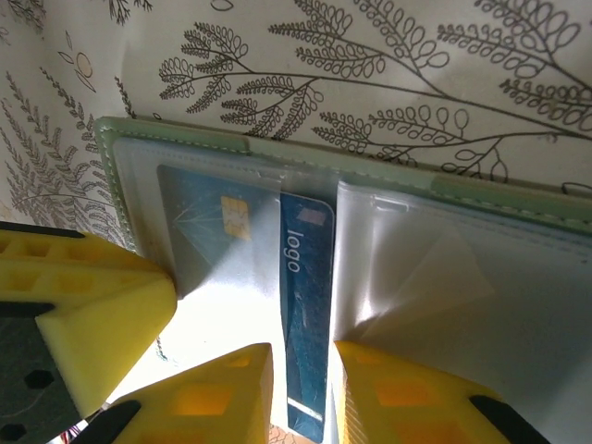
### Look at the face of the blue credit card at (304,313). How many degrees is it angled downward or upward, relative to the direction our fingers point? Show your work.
Normal (right, down, forward): [-0.51, 0.42, -0.74]
Fingers: [0.00, -0.42, 0.91]
Result: 4° down

